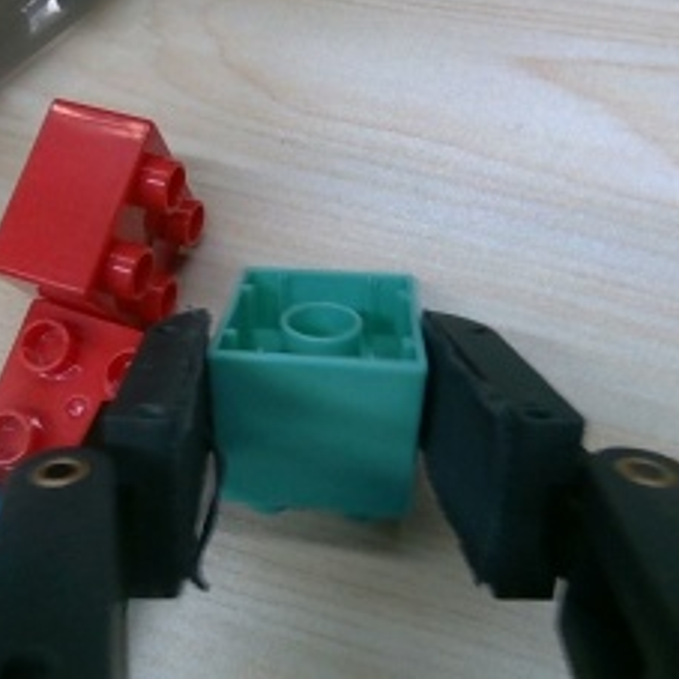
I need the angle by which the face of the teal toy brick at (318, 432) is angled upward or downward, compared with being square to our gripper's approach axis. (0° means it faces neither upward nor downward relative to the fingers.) 5° downward
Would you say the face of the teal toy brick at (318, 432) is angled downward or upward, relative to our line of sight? Downward
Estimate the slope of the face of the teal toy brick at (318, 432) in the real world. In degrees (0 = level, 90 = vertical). 36°
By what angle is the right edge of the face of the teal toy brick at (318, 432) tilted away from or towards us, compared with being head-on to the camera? 3° towards us
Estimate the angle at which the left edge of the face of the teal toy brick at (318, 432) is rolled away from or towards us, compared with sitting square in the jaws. 7° away from us
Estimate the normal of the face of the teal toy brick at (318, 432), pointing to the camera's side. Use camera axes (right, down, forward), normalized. x=-0.01, y=0.40, z=-0.91
